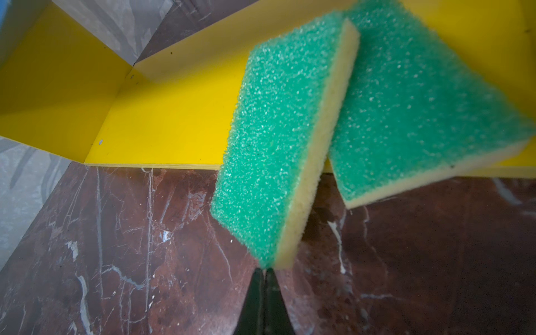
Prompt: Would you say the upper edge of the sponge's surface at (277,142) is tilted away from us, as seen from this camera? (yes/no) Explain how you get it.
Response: Normal (right, down, forward): (-0.62, -0.22, -0.75)
Result: Yes

